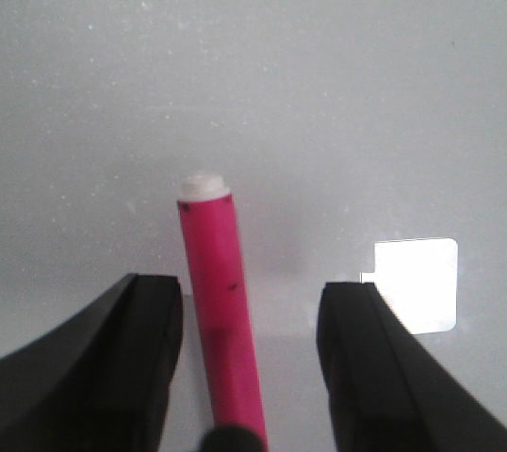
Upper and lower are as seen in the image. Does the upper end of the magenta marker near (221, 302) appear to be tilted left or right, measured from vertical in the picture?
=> left
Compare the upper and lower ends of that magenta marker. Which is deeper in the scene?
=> the lower end
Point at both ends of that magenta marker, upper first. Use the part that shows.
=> (202, 173) and (242, 447)
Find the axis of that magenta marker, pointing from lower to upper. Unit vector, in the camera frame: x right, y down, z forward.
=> x=-0.11, y=-0.94, z=-0.32
